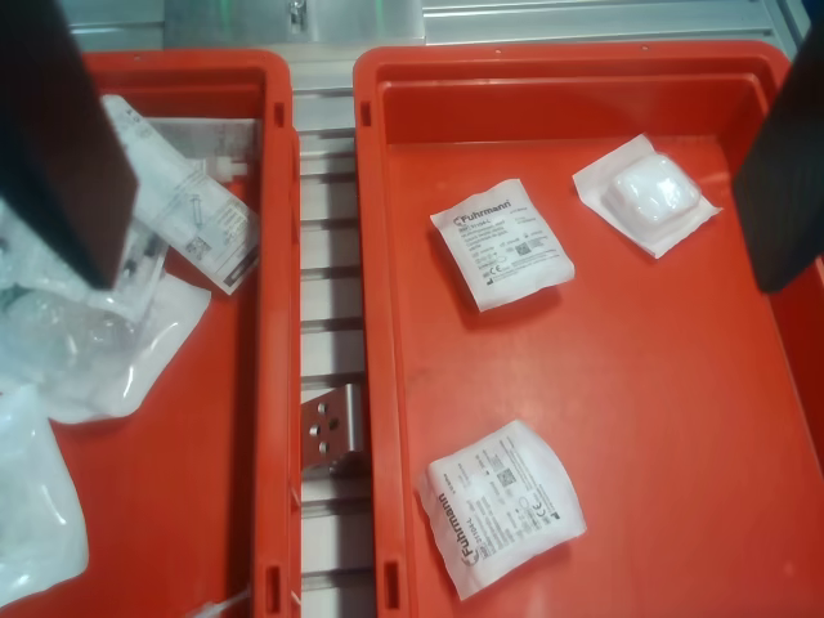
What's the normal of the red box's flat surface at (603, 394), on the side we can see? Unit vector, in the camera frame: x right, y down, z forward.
x=0.04, y=-0.44, z=-0.90

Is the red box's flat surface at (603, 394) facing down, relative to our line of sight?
Nope.

